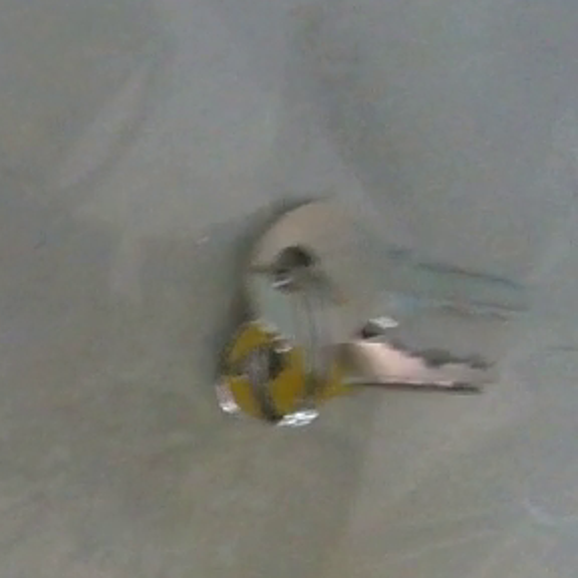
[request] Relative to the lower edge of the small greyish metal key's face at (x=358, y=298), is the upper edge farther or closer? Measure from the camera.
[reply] closer
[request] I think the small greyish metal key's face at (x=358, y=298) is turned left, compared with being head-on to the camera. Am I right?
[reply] no
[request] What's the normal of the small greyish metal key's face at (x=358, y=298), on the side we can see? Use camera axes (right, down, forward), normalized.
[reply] [0.42, 0.31, -0.85]
